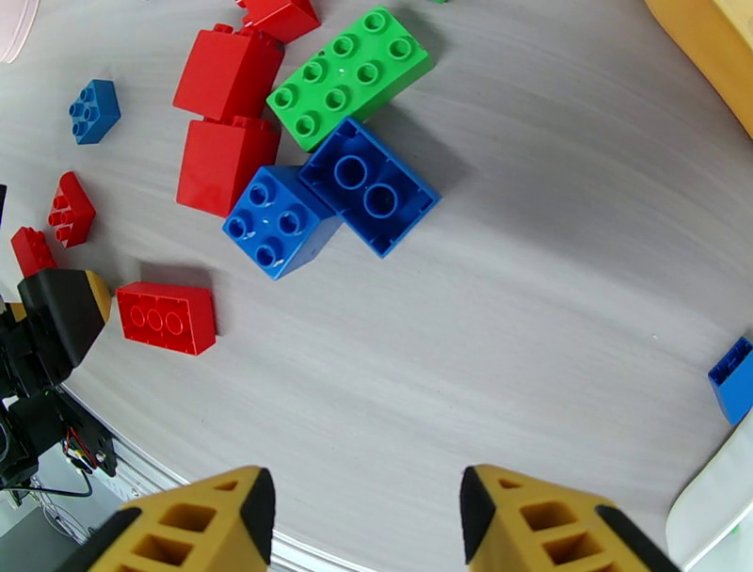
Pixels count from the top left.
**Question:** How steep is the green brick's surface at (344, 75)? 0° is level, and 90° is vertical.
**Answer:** 2°

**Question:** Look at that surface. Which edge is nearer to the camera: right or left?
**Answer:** The right edge

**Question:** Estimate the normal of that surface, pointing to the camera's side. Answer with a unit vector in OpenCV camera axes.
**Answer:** [-0.24, 0.29, -0.93]

